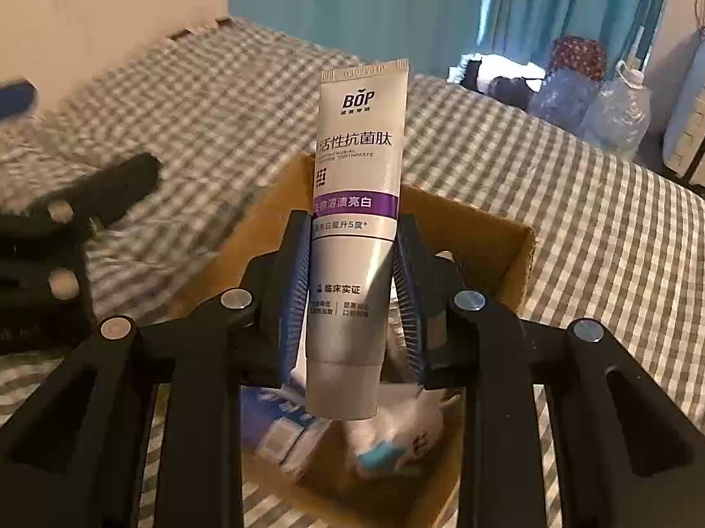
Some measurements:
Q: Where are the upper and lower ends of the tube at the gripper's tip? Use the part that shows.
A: x=366, y=56 and x=337, y=419
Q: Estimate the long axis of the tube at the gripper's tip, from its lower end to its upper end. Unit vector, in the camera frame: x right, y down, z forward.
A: (0.08, -1.00, 0.05)
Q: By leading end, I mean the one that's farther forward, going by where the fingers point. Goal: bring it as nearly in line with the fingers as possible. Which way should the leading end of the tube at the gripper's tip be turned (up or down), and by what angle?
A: Turn it 52° down.
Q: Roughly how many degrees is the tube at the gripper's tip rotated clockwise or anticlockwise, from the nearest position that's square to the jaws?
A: 6° clockwise.
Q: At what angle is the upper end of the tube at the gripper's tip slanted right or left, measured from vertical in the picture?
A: 5° right.
